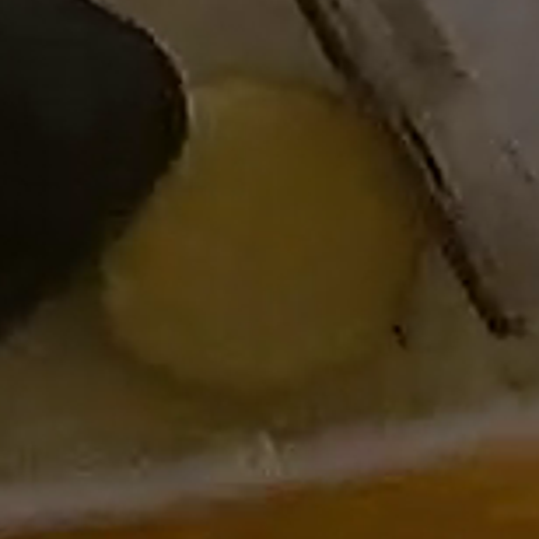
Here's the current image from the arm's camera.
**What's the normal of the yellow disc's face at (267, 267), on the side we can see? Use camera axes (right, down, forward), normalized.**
[0.34, -0.08, -0.94]

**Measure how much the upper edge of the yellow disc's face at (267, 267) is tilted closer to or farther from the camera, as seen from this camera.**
5 degrees farther from the camera

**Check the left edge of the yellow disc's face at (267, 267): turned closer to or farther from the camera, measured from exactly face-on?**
Closer to the camera

